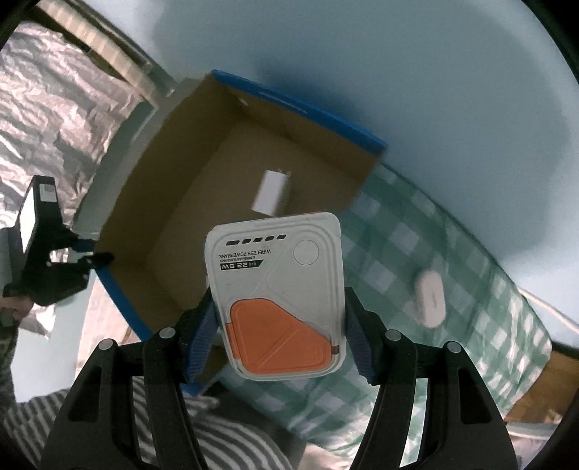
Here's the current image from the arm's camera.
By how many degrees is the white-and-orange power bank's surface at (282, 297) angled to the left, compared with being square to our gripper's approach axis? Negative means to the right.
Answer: 2
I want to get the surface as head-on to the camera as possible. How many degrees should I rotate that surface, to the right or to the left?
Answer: Turn it 2° right
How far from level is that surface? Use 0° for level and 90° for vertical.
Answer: 13°
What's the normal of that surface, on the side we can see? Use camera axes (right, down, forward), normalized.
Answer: x=0.00, y=0.04, z=-1.00
